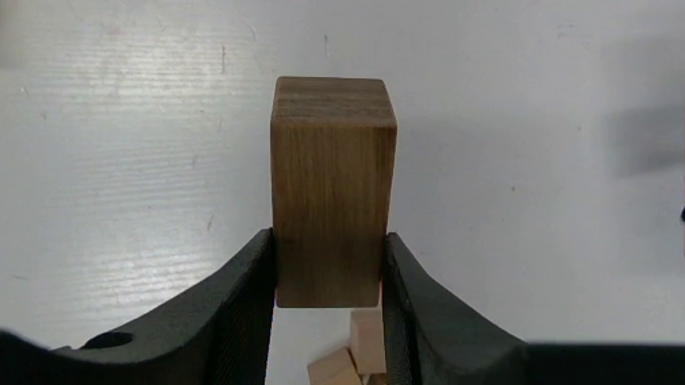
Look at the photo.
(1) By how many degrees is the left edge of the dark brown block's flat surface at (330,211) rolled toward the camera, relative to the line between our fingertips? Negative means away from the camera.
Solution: 2
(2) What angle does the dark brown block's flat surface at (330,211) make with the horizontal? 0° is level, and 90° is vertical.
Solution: 24 degrees
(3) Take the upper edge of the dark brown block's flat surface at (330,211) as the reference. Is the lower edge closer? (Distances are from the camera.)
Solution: nope
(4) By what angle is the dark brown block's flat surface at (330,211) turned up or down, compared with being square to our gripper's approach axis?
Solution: 21 degrees up
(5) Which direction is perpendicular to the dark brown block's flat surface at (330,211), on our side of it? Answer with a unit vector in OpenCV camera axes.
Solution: (0.00, 0.51, -0.86)
